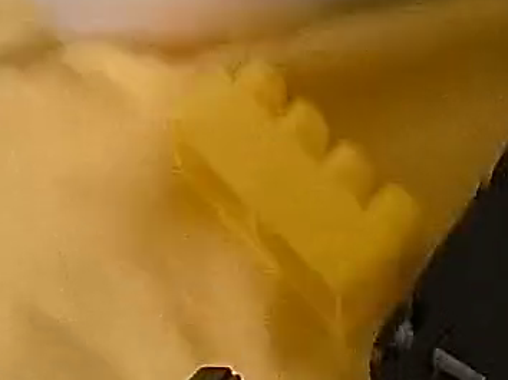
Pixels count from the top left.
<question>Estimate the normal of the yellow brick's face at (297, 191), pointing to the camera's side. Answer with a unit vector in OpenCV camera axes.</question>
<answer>(-0.16, -0.40, -0.90)</answer>
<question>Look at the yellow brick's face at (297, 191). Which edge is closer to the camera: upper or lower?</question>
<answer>Lower</answer>
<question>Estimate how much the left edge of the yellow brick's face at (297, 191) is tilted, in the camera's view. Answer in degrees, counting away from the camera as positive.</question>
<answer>8</answer>
